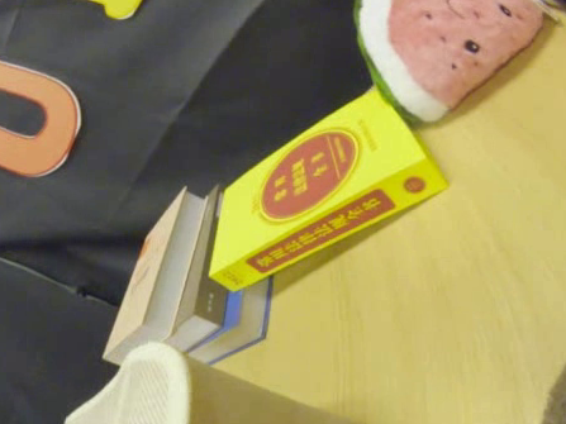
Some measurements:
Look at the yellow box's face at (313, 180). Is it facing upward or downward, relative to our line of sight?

Up

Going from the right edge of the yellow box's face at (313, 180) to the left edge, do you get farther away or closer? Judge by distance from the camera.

Farther away

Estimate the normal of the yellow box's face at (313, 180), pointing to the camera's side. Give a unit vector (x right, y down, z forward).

x=-0.66, y=-0.57, z=-0.49

